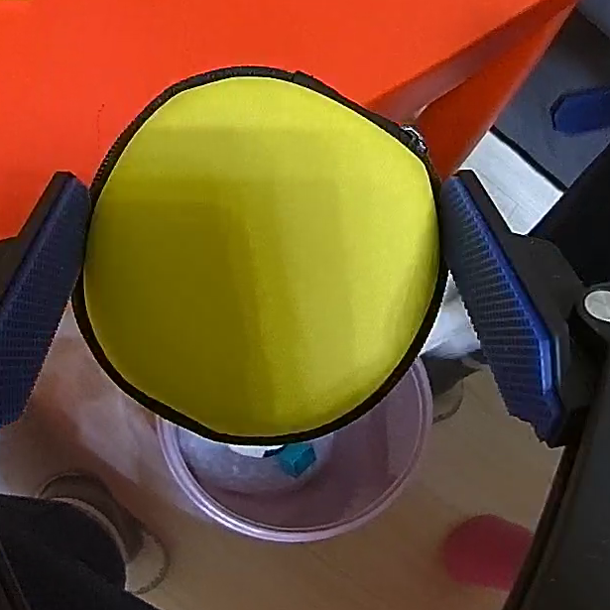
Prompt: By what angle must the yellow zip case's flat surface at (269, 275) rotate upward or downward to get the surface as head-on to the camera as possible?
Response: Turn it down by 4°.

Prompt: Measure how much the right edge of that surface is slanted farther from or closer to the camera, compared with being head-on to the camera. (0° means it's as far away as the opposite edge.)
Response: 0°.

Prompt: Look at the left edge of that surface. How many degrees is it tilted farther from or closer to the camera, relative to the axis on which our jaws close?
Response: Farther by 1°.

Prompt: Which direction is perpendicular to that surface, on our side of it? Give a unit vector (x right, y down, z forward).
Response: [0.06, -0.01, -1.00]

